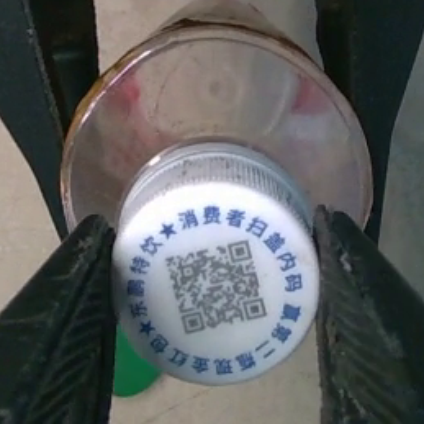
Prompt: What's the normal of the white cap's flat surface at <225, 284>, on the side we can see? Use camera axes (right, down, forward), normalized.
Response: (-0.01, 0.45, -0.89)

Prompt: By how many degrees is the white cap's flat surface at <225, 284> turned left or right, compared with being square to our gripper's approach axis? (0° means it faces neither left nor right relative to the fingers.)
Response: 0°.

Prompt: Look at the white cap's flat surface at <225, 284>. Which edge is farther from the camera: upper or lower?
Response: The lower edge.

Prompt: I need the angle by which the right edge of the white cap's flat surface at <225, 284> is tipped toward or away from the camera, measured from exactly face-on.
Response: 1° away from the camera.

